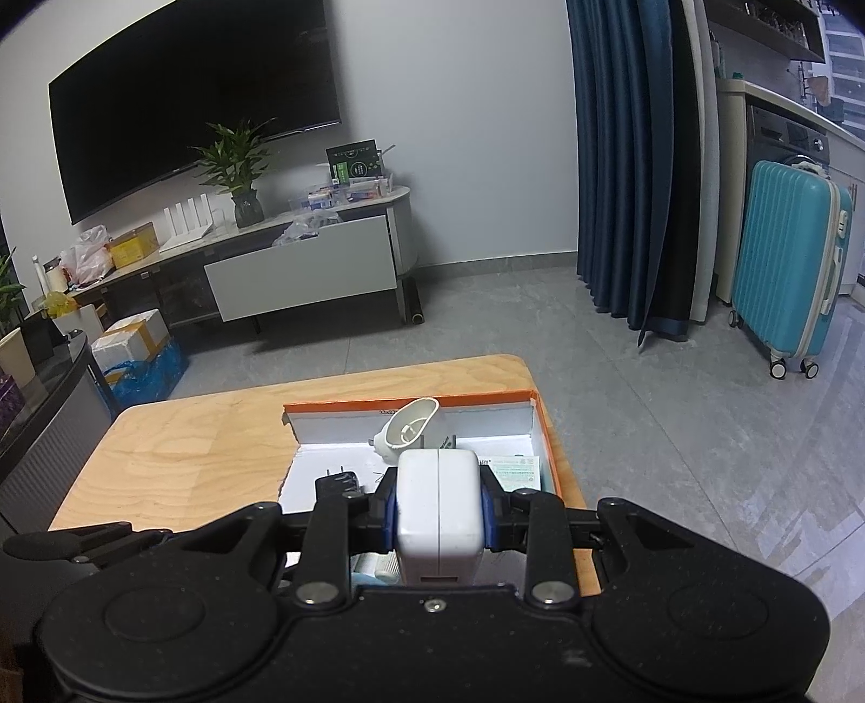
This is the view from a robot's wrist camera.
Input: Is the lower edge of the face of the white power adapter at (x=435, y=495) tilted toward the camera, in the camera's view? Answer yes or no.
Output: Yes
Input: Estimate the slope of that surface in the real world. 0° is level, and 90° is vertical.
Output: 7 degrees
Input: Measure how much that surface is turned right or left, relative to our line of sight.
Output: 0 degrees
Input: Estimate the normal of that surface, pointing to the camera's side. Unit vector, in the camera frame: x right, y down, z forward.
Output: x=-0.01, y=-0.87, z=-0.49
